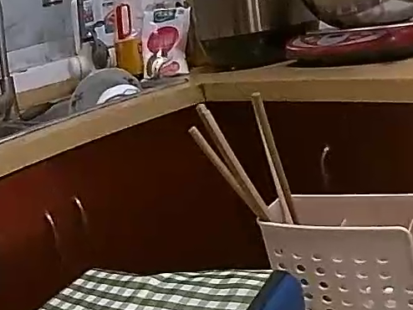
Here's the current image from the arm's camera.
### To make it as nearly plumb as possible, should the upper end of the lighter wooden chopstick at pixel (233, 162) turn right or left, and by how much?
turn it 21 deg right

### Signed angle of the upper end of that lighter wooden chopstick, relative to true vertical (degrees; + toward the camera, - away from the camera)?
-2

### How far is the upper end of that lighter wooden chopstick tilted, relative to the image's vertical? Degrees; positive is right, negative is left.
-32

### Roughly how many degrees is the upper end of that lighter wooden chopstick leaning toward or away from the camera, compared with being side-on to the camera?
13 deg toward the camera

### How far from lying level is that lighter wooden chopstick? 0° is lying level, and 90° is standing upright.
69 deg

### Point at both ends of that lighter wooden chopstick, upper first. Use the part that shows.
(199, 104) and (270, 219)

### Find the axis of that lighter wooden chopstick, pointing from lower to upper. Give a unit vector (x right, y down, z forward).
[-0.54, -0.82, -0.18]

